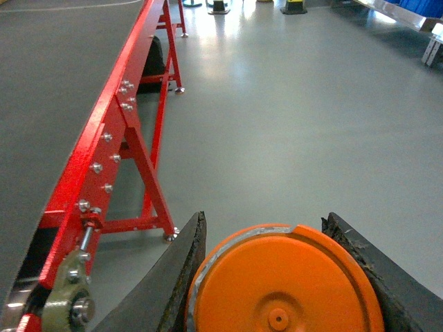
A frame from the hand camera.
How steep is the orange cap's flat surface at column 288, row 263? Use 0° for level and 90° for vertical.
26°
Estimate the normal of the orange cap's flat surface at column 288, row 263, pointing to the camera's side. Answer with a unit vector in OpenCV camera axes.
(-0.06, -0.36, -0.93)
